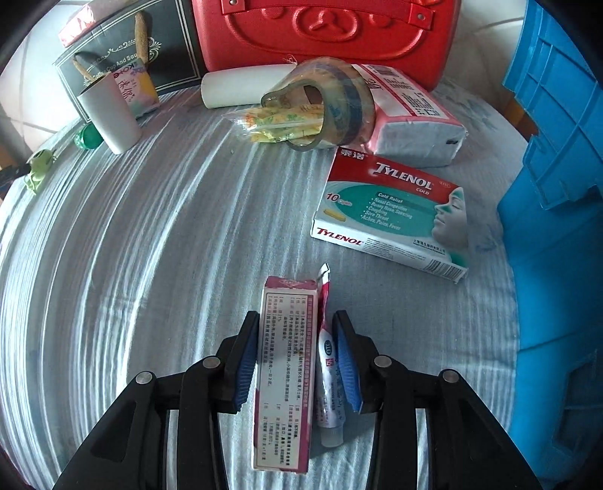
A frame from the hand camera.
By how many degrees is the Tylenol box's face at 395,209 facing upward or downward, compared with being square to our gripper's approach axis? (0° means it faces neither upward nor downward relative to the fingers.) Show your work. Normal (right, down, forward): (0.00, -0.41, -0.91)
Fingers: (-0.02, -0.20, 0.98)
Result: Up by 36 deg
